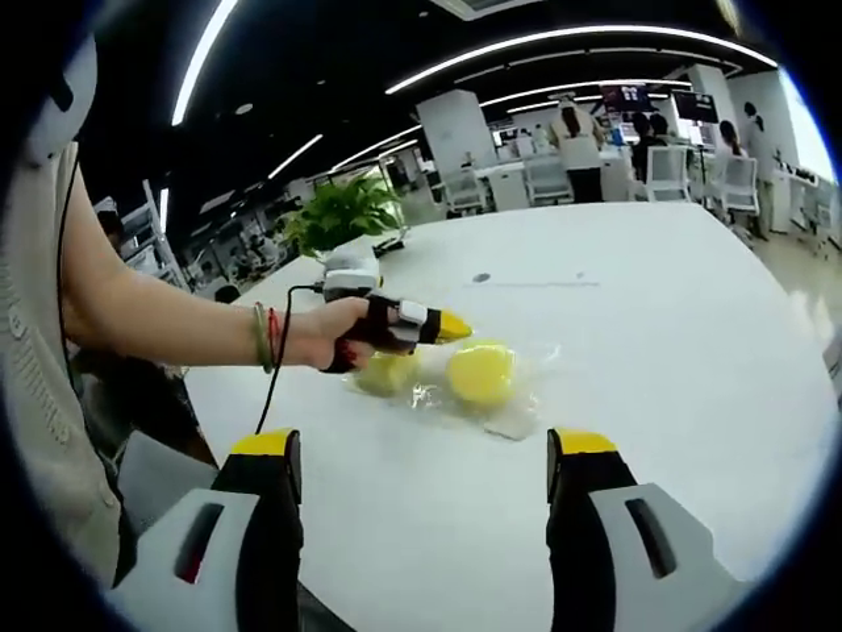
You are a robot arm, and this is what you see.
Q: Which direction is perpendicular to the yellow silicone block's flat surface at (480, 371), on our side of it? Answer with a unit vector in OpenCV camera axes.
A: x=-0.44, y=-0.68, z=-0.59
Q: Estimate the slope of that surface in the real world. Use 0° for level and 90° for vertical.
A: 12 deg
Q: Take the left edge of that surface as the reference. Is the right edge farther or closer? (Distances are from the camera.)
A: closer
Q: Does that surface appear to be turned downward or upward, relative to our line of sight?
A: up
